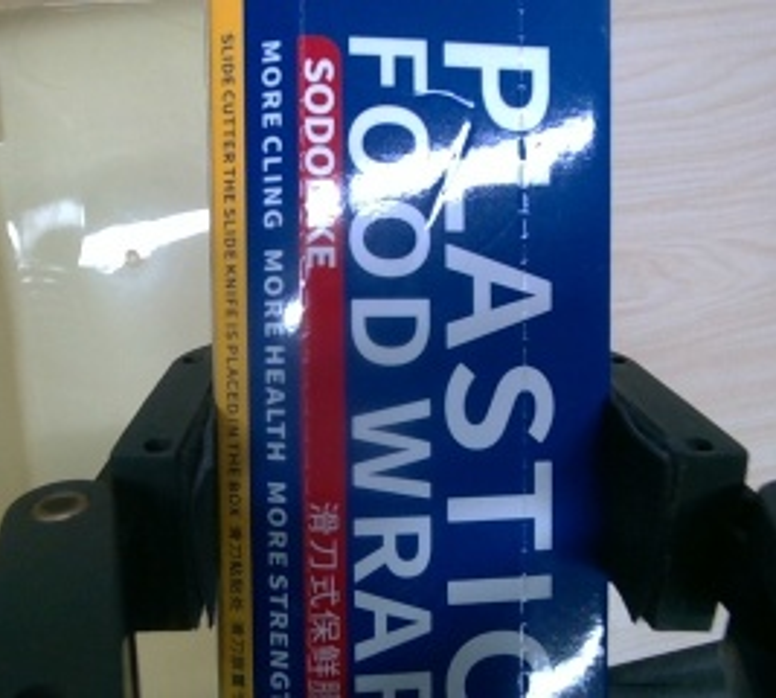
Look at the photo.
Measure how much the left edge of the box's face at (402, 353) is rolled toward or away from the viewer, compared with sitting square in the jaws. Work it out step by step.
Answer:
Normal (right, down, forward): [0.16, 0.03, -0.99]
Line between the fingertips: [1.00, 0.00, 0.08]
Result: 4 degrees toward the viewer
